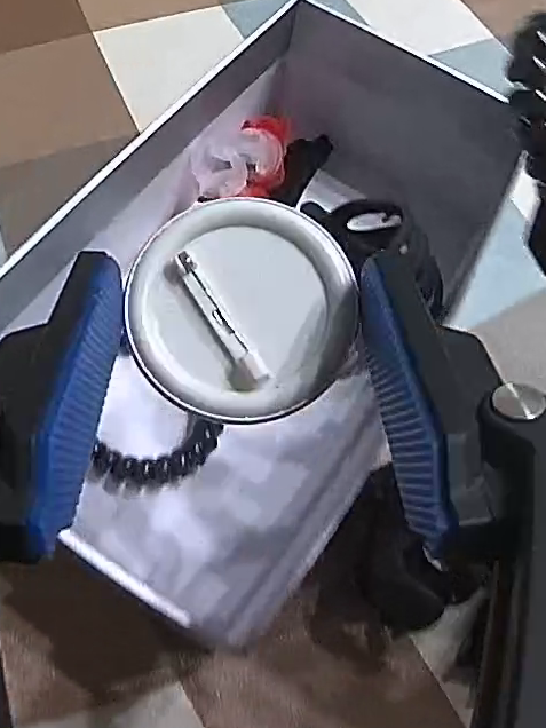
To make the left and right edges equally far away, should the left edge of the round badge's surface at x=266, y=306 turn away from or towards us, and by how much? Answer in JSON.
{"turn": "none", "degrees": 0}
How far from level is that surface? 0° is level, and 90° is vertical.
15°
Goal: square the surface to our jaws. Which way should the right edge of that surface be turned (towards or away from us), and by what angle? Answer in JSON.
{"turn": "away", "degrees": 3}
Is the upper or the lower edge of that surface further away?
upper
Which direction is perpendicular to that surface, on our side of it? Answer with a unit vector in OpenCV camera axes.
(0.00, -0.18, -0.98)
